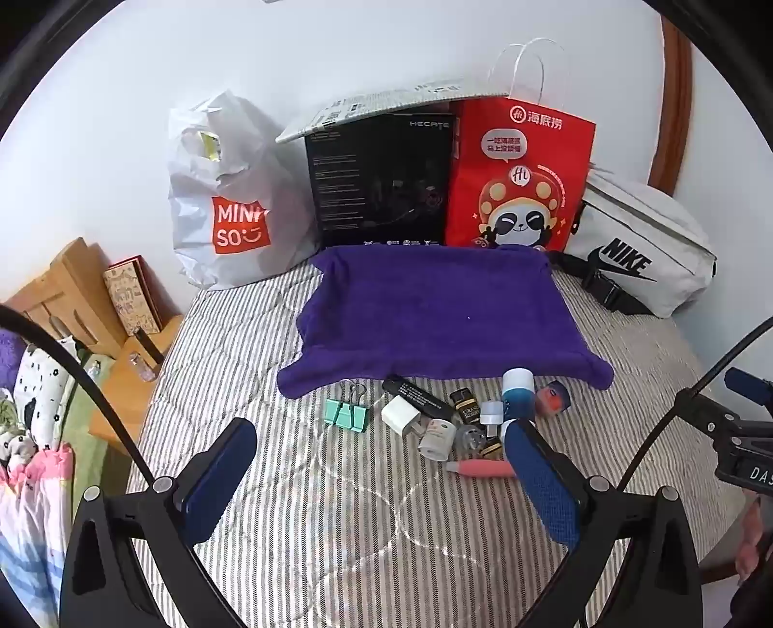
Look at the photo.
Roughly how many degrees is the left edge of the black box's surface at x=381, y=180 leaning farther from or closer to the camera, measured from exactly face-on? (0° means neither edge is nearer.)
3° closer
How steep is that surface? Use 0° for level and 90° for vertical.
90°
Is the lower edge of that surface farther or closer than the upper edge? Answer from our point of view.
Farther
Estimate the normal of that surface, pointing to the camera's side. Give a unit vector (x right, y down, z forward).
[0.06, 0.69, -0.72]
